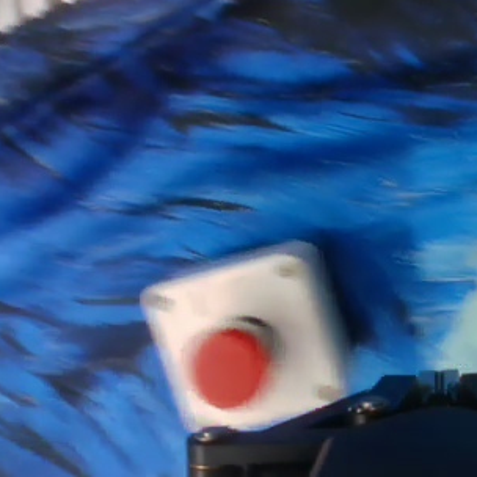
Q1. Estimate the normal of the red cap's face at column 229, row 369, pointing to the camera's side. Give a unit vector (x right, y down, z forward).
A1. [-0.24, 0.17, -0.96]

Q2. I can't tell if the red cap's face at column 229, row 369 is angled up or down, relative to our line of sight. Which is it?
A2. down

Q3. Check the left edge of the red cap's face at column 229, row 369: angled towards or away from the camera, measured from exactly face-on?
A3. away

